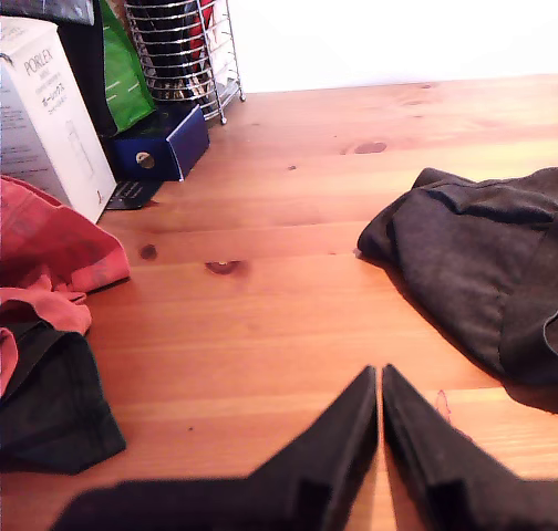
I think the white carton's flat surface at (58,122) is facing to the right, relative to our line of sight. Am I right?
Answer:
yep
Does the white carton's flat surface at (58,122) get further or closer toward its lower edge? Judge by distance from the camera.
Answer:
closer
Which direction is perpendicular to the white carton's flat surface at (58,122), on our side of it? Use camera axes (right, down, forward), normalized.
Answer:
x=0.99, y=-0.08, z=-0.12
